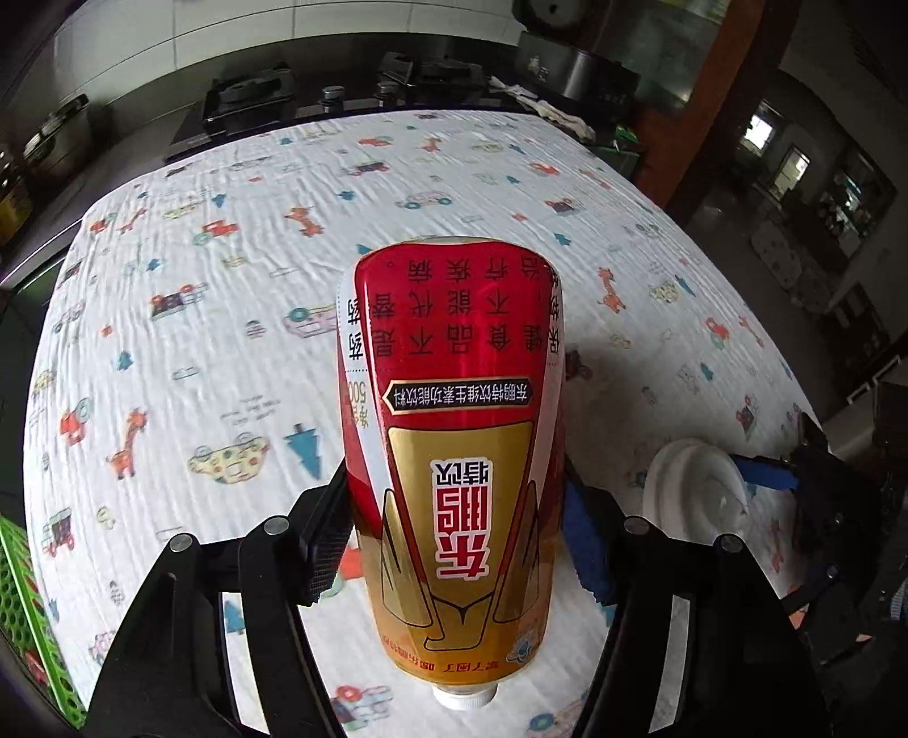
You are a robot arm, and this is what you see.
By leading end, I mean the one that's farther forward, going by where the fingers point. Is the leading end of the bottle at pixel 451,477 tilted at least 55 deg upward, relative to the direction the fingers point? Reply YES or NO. YES
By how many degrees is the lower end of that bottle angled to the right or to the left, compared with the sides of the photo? 1 deg to the right
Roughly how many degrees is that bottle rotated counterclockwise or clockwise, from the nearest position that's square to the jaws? 1 deg counterclockwise
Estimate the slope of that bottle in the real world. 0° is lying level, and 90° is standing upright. 28 deg
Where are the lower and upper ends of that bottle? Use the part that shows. 458,709 and 447,238
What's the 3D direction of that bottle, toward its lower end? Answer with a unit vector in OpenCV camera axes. (0.02, 1.00, -0.03)
